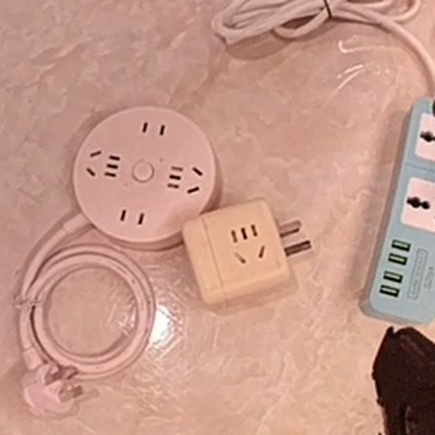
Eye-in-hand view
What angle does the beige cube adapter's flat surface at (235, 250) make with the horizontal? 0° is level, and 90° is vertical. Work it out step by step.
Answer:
Normal (right, down, forward): [-0.01, -0.24, -0.97]
Up: [-0.04, -0.24, -0.97]
Result: 2 degrees.
